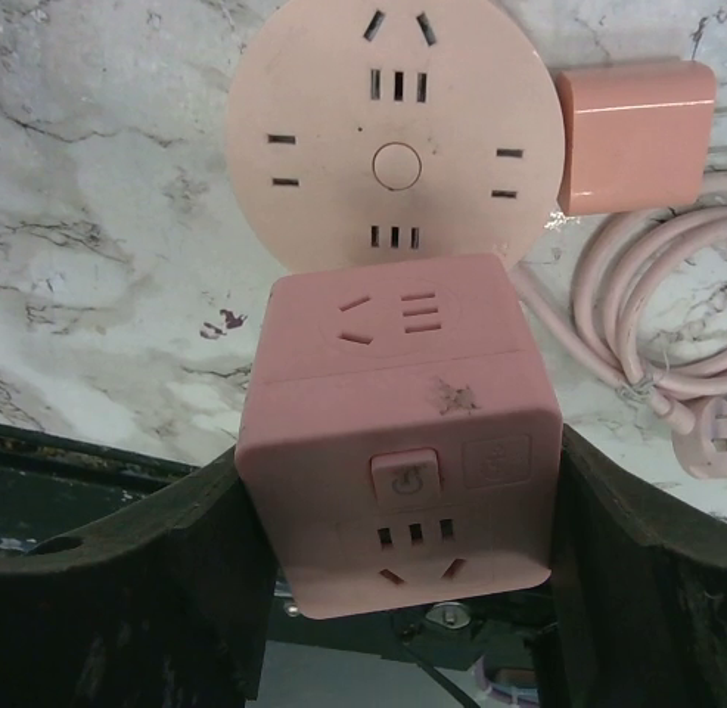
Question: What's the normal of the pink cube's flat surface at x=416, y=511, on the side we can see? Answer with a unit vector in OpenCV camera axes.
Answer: (0.02, 0.57, -0.82)

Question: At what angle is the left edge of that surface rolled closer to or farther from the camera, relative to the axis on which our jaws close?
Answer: closer by 8 degrees

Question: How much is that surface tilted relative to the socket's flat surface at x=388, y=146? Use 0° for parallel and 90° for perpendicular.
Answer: 6 degrees

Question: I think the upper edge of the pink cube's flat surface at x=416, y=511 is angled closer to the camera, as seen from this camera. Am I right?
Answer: yes

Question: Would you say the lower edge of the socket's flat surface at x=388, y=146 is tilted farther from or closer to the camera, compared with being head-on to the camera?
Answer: farther

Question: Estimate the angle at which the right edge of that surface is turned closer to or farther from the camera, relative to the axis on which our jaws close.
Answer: farther by 2 degrees

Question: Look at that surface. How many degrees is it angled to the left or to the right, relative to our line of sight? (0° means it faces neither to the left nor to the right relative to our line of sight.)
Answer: left by 3 degrees

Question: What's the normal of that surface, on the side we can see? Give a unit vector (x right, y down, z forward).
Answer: (-0.08, 0.60, -0.80)

